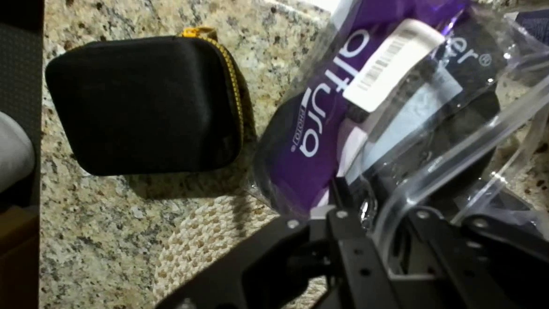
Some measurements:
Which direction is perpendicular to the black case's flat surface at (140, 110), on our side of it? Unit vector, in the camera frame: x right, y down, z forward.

[-0.20, 0.30, -0.93]

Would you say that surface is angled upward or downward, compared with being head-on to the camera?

Downward

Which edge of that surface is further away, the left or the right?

The left edge

